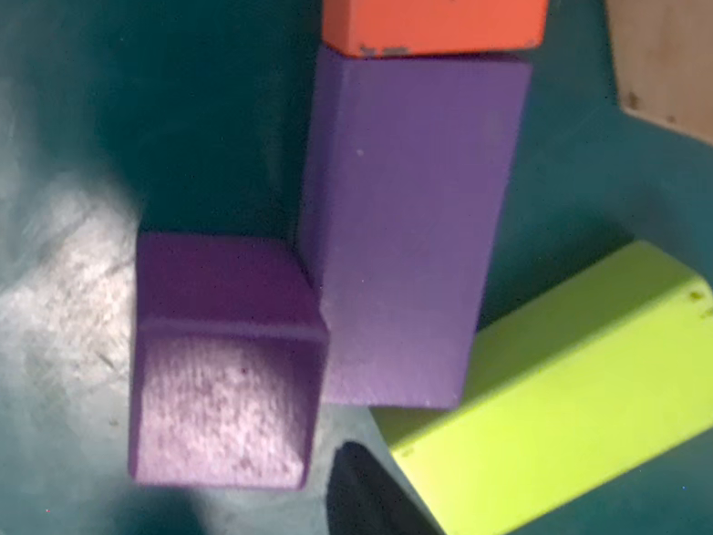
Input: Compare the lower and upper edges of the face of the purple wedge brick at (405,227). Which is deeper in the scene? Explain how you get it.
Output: Normal (right, down, forward): [0.27, 0.49, -0.83]
Result: Lower
